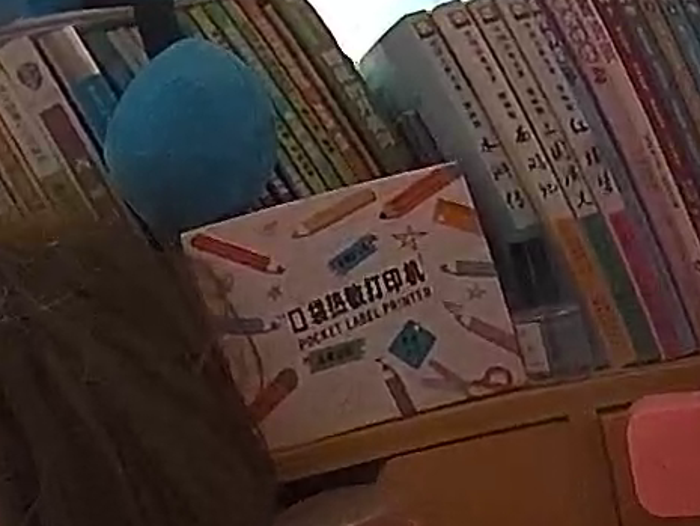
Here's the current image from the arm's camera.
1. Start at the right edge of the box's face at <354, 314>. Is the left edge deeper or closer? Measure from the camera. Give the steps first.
Normal (right, down, forward): (0.14, -0.11, -0.98)
Result: closer
